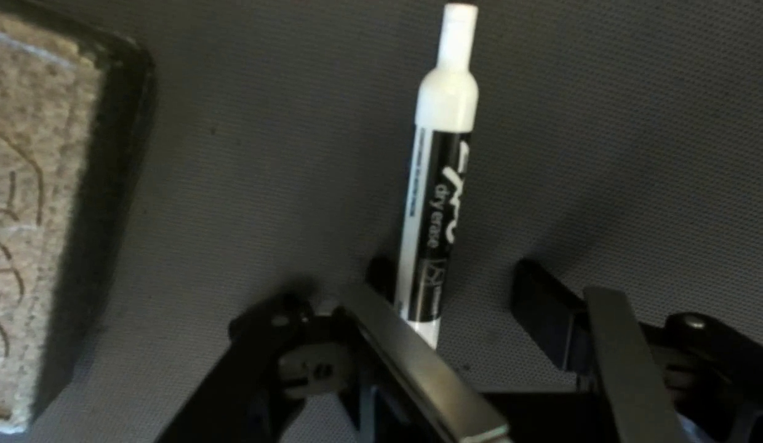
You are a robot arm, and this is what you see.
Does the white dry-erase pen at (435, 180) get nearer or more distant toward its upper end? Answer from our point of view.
Nearer.
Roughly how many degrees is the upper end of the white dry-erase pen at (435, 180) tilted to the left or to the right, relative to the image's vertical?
8 deg to the right.
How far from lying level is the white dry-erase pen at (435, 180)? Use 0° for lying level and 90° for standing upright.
6 deg.
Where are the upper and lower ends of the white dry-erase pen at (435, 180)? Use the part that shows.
(460, 3) and (412, 343)
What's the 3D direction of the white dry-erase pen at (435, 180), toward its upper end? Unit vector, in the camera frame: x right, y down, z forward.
(0.10, -0.96, -0.28)
